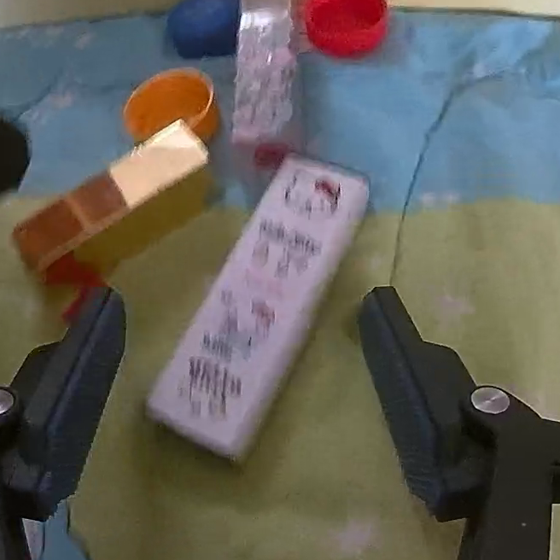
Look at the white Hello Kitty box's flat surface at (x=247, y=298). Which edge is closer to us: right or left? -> the right edge
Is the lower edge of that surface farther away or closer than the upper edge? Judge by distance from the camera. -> closer
